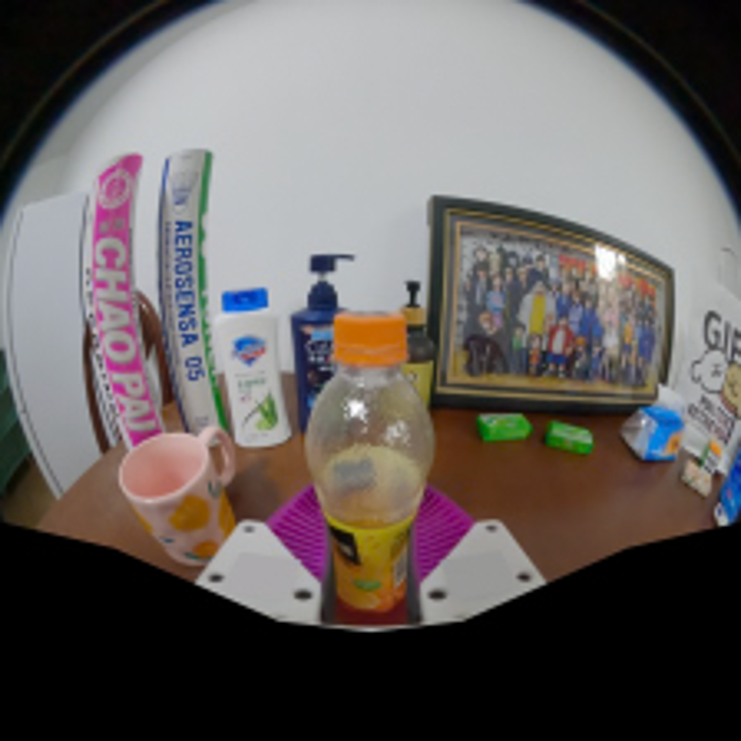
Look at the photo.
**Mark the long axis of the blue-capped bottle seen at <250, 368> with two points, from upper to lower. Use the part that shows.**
<243, 290> and <264, 445>

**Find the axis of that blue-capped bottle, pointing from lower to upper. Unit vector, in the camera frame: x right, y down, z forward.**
[0.02, -0.93, -0.37]

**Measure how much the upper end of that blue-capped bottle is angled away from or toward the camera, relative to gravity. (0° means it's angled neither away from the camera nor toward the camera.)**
Toward the camera by 1°.

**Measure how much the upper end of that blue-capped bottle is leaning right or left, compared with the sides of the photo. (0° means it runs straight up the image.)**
Left by 8°.

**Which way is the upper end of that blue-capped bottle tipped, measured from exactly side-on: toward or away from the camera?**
Toward the camera.

